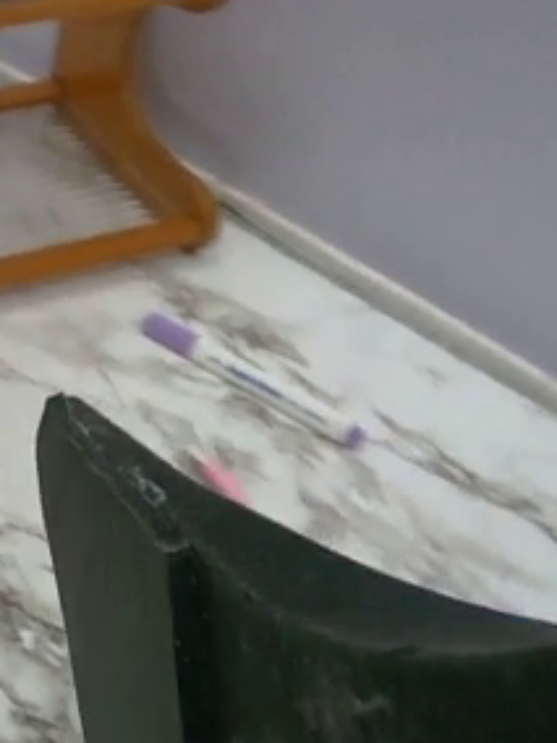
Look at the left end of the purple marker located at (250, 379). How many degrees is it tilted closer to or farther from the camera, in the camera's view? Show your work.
Ends: left (144, 318); right (364, 444)
Axis, right to left (right, down, forward): (-0.85, -0.49, 0.20)
Result: farther by 13 degrees
